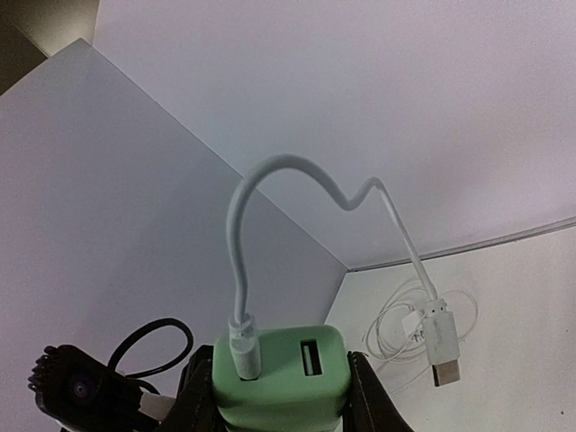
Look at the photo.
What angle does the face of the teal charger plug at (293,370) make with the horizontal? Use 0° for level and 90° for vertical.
50°
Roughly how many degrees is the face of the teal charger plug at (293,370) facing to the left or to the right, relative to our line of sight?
To the right by 2°
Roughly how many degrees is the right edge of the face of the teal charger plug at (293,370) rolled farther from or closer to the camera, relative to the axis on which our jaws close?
0°
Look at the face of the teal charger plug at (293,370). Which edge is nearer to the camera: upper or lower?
The lower edge
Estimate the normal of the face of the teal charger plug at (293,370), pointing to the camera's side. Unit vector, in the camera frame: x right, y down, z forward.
[0.01, -0.72, -0.69]
